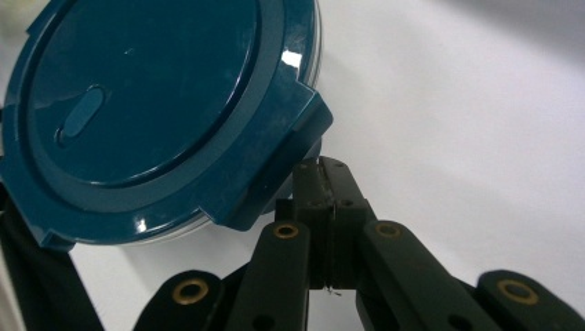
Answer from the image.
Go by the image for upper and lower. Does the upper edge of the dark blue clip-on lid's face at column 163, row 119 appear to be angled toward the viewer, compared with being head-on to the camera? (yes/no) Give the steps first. Normal (right, down, forward): (-0.24, -0.21, -0.95)
Result: no
